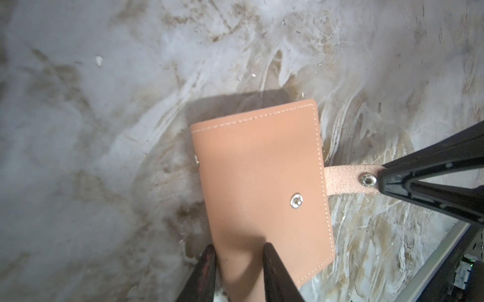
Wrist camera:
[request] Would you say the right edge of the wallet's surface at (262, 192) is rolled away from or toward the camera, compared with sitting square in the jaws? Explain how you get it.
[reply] Normal (right, down, forward): (0.42, 0.01, -0.91)
Line between the fingertips: (1.00, 0.00, 0.02)
Result: Away
